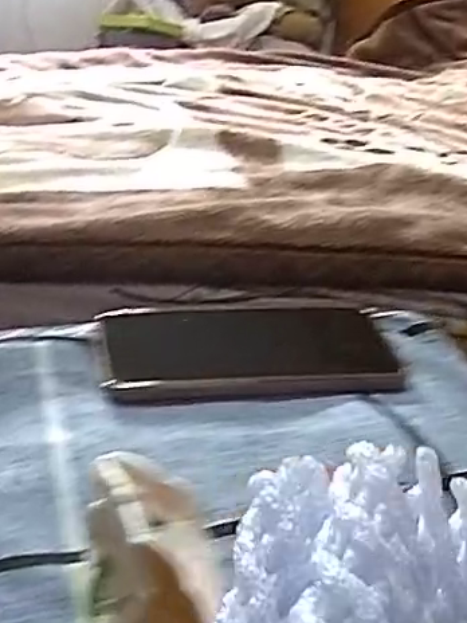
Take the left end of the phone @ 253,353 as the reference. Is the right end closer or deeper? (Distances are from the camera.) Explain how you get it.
Ends: right 406,353; left 100,358
Axis, left to right (right, down, forward): [0.98, 0.00, 0.20]
Result: Deeper

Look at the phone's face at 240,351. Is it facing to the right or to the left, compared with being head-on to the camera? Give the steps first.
Normal (right, down, forward): [0.09, -0.87, -0.48]
Result: To the right

